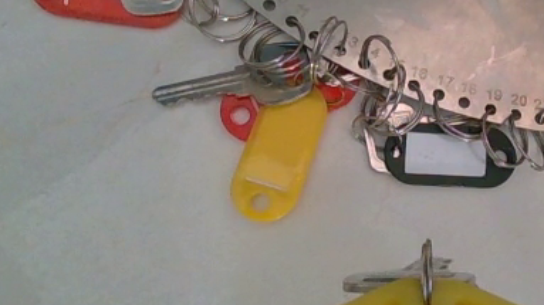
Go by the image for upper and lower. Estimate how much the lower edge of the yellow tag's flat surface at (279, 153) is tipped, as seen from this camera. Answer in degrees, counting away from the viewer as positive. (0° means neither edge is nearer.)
-3
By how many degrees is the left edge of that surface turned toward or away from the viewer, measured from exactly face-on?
1 degree toward the viewer
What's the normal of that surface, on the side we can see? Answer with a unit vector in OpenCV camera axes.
(0.00, -0.05, -1.00)
